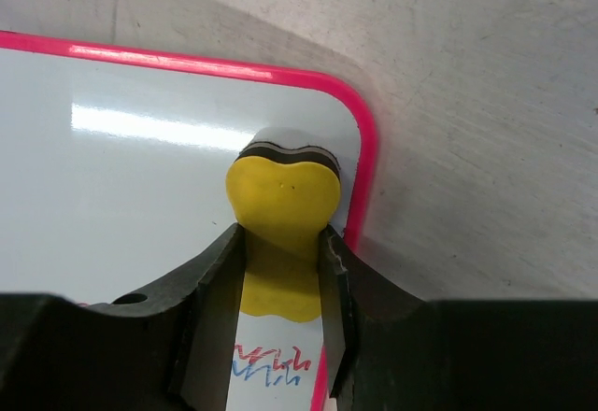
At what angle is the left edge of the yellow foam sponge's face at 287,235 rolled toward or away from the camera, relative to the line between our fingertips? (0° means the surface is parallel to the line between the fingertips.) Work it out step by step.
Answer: Normal (right, down, forward): x=-0.02, y=0.50, z=-0.86
Line between the fingertips: x=1.00, y=0.01, z=0.00
Result: 1 degree away
